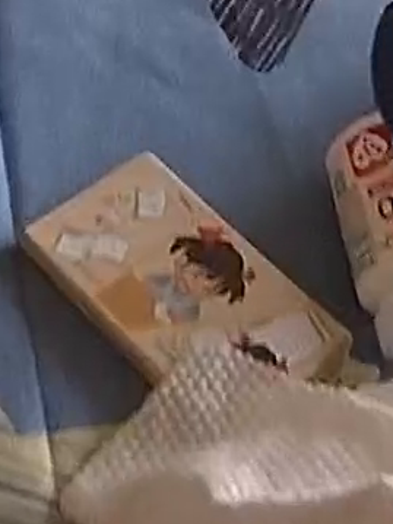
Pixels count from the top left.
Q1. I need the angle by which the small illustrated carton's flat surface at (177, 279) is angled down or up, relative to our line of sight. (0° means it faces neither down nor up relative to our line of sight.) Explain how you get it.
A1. Normal (right, down, forward): (0.26, -0.44, -0.86)
Result: up by 26 deg

